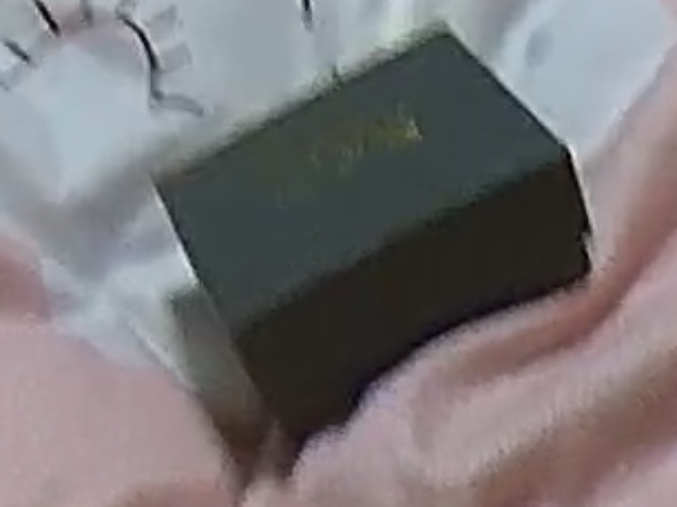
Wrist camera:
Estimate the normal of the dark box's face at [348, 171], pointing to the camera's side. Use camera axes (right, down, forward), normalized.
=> [-0.34, -0.76, -0.55]
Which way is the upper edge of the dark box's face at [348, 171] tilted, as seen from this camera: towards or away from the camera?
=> away
